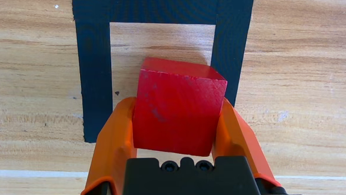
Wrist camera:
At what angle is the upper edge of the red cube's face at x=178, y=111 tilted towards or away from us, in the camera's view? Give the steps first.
Normal (right, down, forward): x=0.06, y=0.37, z=-0.93
Result: towards by 25 deg

